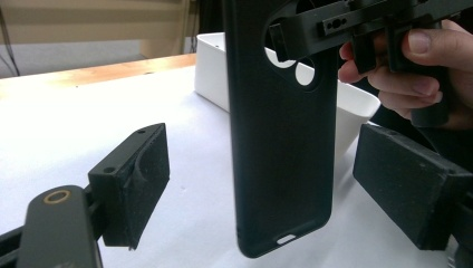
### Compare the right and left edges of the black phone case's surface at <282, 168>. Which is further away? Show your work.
Normal (right, down, forward): x=0.41, y=0.23, z=-0.88
Result: Right

